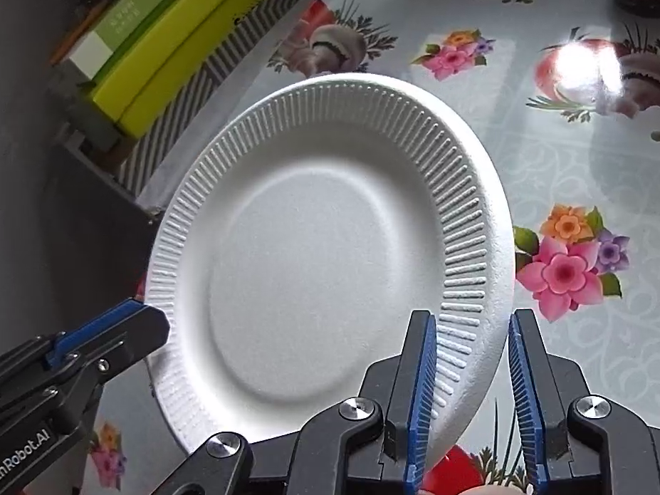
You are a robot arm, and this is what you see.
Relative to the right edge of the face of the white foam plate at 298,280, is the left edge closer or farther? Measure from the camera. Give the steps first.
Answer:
Normal (right, down, forward): (-0.53, -0.29, -0.79)
Result: farther
